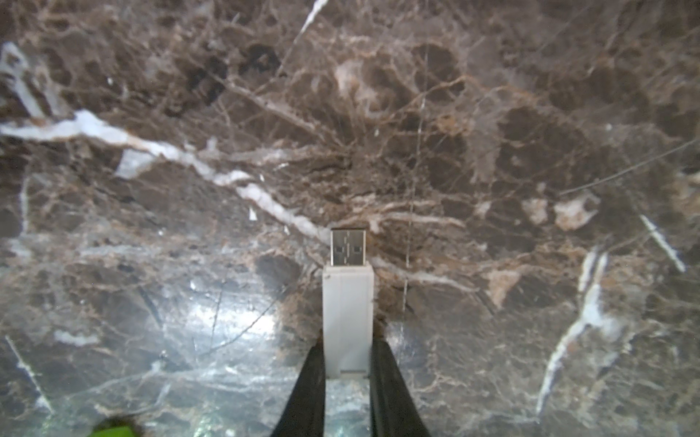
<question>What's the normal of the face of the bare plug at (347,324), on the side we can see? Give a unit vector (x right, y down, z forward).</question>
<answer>[0.02, 0.15, -0.99]</answer>
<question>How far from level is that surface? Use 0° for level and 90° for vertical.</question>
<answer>3°</answer>
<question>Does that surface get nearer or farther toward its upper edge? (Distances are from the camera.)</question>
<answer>nearer</answer>
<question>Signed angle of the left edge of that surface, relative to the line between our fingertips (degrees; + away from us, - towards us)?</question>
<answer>-1</answer>
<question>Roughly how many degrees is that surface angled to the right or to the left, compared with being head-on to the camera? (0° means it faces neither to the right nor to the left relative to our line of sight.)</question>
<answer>right by 1°</answer>
